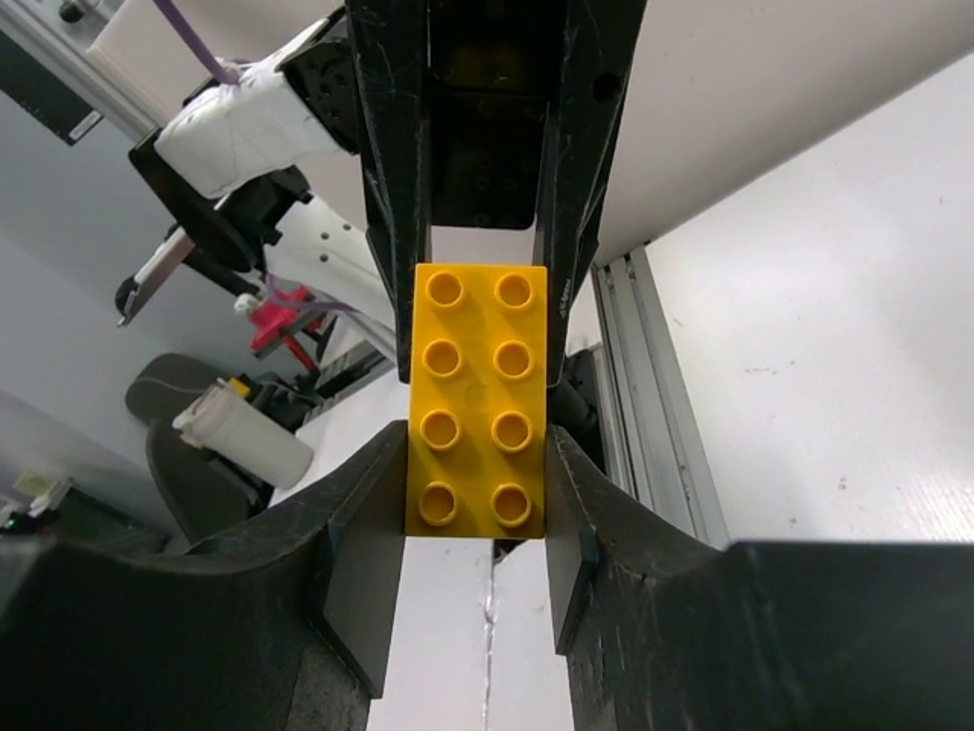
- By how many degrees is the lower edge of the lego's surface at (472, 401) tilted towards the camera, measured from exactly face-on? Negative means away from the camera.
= 6
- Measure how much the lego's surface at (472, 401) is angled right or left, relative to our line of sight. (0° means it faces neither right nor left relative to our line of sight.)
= Left by 3 degrees.
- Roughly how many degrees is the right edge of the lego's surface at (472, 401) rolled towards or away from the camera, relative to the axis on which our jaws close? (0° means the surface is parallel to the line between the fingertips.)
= 0 degrees.
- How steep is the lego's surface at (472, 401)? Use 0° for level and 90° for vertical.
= 53 degrees.
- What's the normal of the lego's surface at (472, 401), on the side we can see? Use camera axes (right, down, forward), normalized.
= [-0.03, -0.17, -0.99]
